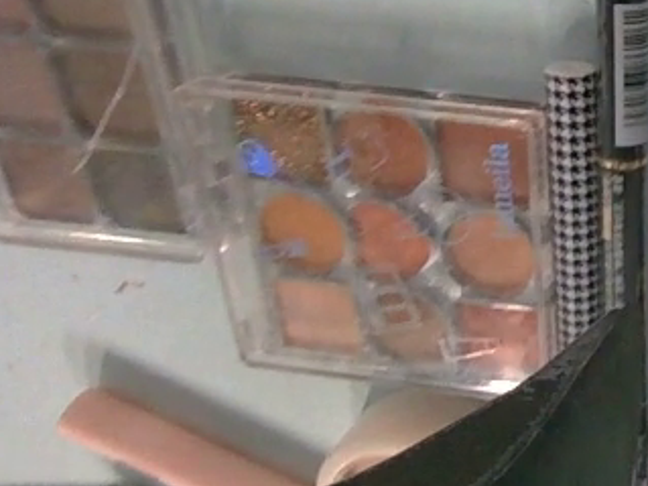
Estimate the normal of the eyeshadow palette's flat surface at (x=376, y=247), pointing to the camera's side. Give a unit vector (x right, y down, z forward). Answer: x=-0.52, y=0.46, z=-0.72
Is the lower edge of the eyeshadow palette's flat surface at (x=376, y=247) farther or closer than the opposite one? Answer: farther
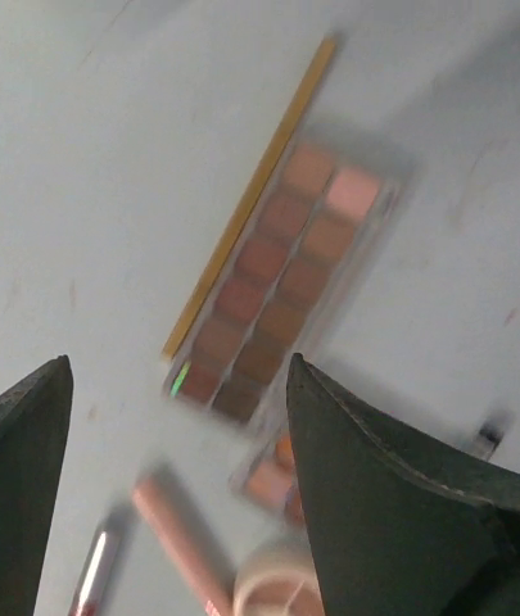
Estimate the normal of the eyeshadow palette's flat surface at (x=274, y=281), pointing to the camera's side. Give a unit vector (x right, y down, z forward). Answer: x=0.04, y=0.16, z=-0.99
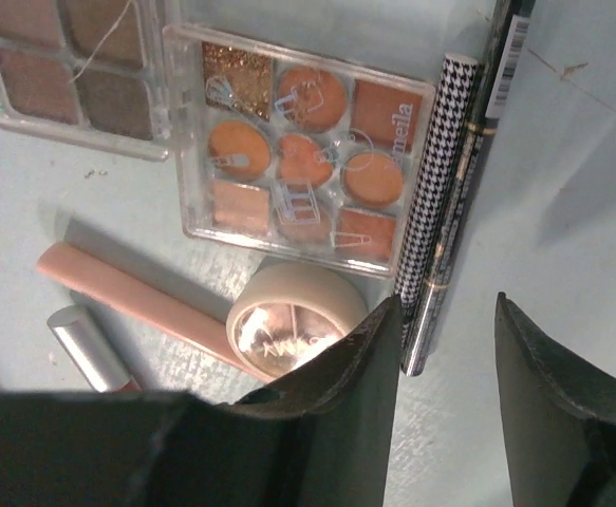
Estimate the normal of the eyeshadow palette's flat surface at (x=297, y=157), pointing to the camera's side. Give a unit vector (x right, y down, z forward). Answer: x=-0.29, y=0.54, z=-0.79
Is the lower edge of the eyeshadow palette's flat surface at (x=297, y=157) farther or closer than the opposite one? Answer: farther
